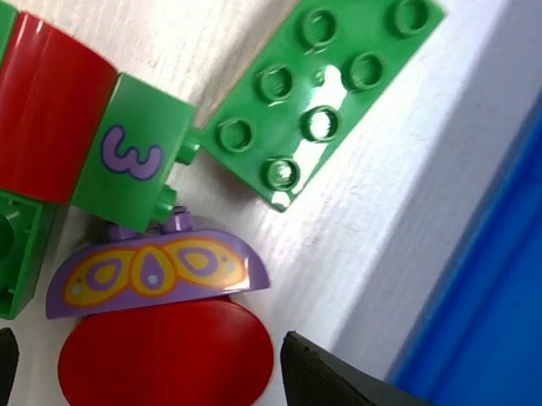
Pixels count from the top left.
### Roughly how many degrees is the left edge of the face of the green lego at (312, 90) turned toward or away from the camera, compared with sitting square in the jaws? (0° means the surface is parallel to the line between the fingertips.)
1° toward

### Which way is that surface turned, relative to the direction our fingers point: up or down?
up

